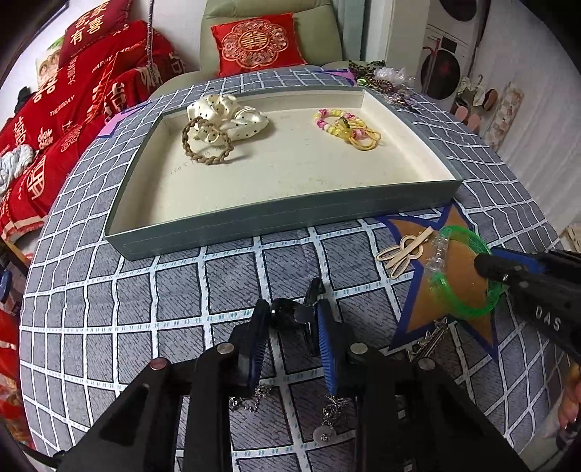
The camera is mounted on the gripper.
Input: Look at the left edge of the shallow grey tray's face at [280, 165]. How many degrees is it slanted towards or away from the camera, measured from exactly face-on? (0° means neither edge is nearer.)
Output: Away from the camera by 3 degrees.
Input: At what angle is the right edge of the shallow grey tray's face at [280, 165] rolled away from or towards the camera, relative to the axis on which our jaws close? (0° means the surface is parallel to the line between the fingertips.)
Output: 0 degrees.
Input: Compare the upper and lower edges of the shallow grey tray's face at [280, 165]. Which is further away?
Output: The upper edge.
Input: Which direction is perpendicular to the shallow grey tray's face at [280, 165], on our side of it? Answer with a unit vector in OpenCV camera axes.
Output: (0.00, -0.56, -0.83)
